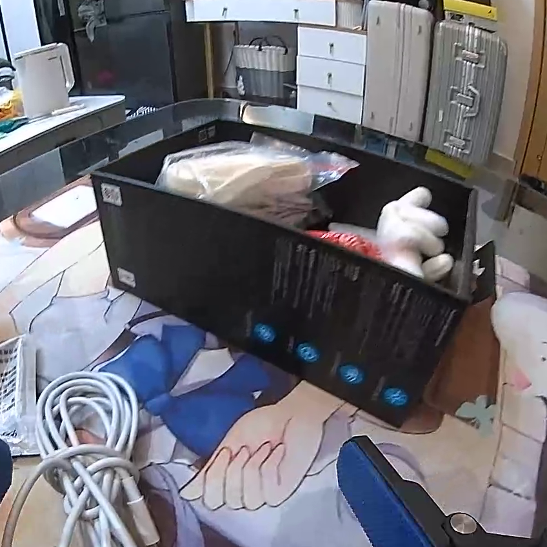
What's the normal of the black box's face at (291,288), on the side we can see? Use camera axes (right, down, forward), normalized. (-0.47, 0.48, -0.74)
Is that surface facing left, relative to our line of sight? yes
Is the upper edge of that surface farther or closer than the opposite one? closer
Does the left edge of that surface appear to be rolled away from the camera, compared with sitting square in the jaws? yes
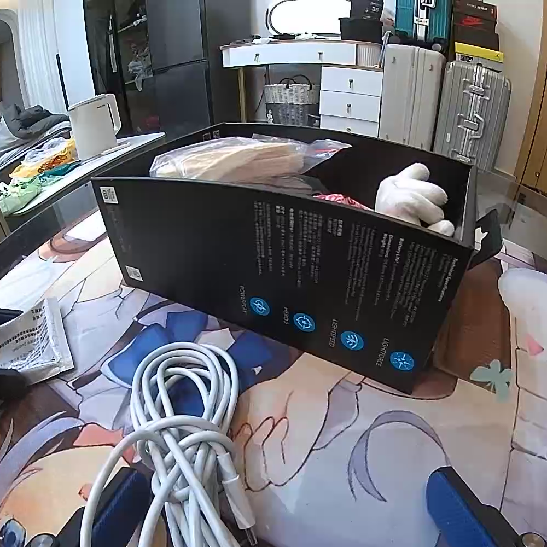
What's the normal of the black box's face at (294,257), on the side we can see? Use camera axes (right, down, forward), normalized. (-0.50, 0.51, -0.70)
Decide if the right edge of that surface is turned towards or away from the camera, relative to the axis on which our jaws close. towards the camera
